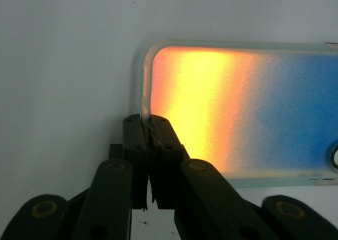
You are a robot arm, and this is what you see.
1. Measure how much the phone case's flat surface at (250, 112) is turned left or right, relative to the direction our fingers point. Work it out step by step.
Normal (right, down, forward): (0.31, 0.21, -0.93)
Fingers: (-0.19, -0.30, 0.94)
Result: right by 7 degrees
